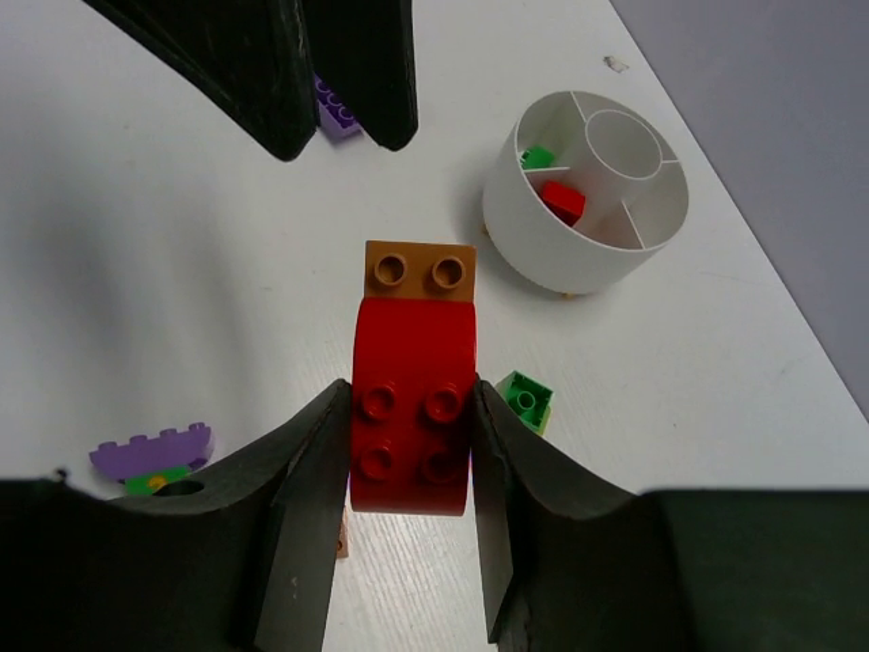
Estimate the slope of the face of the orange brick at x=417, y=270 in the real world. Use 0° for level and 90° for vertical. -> 30 degrees
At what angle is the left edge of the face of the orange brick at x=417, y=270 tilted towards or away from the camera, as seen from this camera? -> 0 degrees
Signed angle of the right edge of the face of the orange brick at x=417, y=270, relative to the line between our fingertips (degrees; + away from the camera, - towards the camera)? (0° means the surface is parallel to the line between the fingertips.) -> 2
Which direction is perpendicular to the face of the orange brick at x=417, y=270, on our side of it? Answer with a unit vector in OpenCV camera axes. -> [0.03, 0.07, -1.00]
